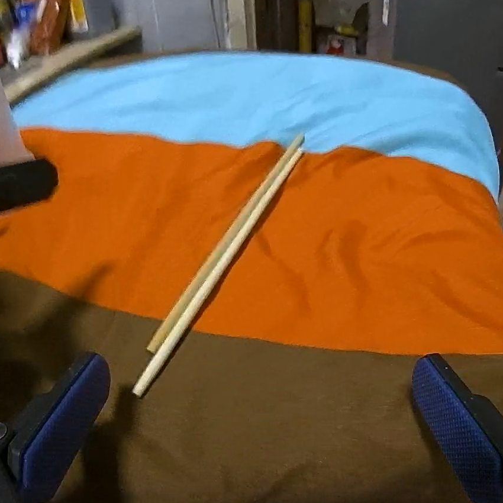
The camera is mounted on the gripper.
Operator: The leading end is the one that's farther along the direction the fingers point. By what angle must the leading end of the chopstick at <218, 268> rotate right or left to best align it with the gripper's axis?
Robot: Turn it left by 26 deg.
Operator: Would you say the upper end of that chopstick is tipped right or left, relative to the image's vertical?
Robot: Right.
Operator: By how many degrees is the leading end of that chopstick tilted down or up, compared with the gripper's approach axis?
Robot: Up by 30 deg.
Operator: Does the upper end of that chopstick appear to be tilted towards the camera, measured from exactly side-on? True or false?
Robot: False.
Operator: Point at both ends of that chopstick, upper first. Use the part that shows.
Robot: <304, 142> and <136, 395>
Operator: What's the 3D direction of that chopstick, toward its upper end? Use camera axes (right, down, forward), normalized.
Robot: (0.40, -0.66, 0.64)
